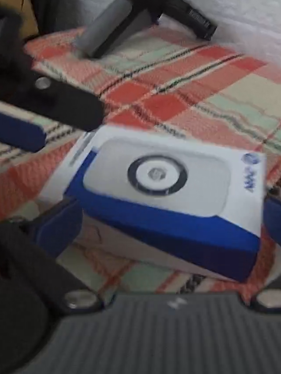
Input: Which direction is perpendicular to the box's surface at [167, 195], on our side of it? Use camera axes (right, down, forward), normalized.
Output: (-0.02, -0.66, -0.75)
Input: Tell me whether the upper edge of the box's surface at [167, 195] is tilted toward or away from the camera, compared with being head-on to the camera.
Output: away
